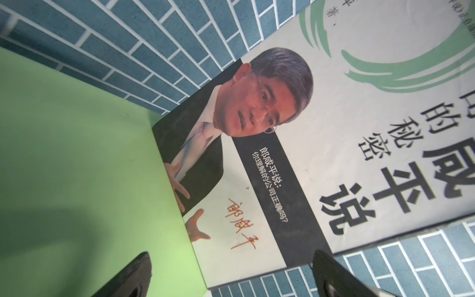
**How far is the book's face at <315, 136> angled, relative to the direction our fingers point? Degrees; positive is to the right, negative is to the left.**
-24

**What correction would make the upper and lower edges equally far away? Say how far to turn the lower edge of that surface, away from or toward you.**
turn it 10° away from me

